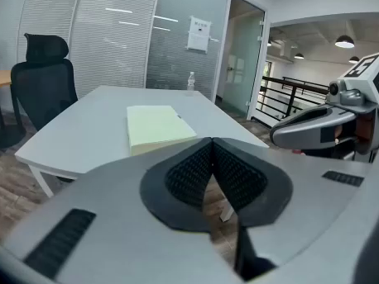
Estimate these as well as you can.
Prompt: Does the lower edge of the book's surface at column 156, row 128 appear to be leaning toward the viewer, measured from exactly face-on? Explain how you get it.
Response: Normal (right, down, forward): x=0.10, y=-0.79, z=-0.60
Result: Yes.

